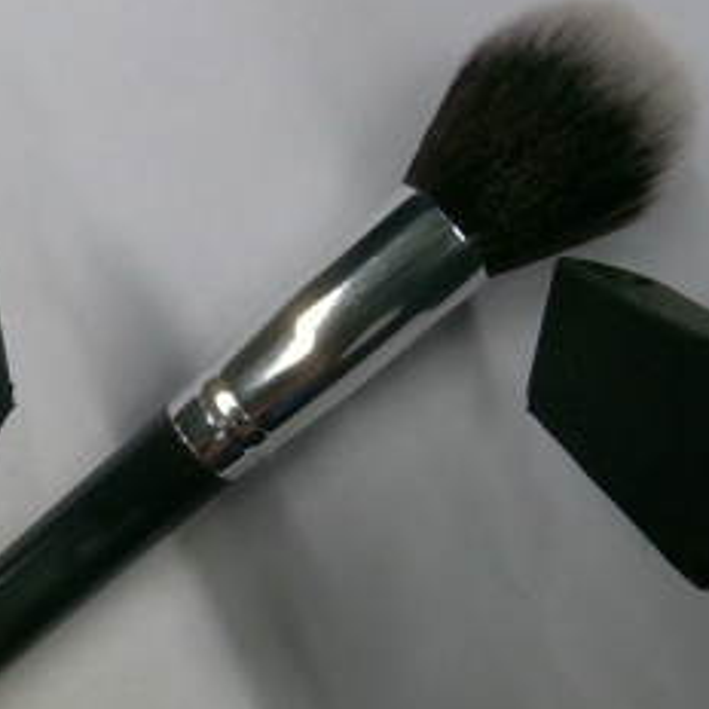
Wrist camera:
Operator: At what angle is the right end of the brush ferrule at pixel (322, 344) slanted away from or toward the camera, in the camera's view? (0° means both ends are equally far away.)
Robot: 5 degrees toward.
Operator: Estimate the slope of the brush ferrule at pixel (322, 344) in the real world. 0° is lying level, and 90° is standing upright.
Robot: 3 degrees.
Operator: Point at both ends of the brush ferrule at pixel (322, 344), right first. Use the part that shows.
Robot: (456, 230) and (194, 452)
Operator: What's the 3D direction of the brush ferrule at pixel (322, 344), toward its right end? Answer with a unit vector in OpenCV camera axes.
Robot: (0.76, -0.64, -0.06)
